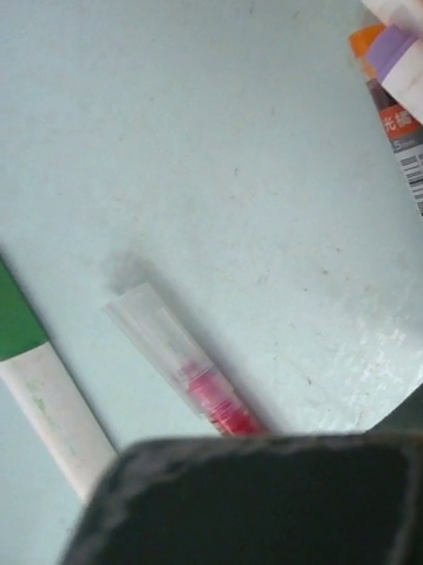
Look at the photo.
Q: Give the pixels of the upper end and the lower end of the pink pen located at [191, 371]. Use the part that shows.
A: [122, 295] and [255, 442]
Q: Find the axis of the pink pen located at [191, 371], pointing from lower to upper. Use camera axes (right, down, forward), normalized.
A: (-0.58, -0.81, -0.02)
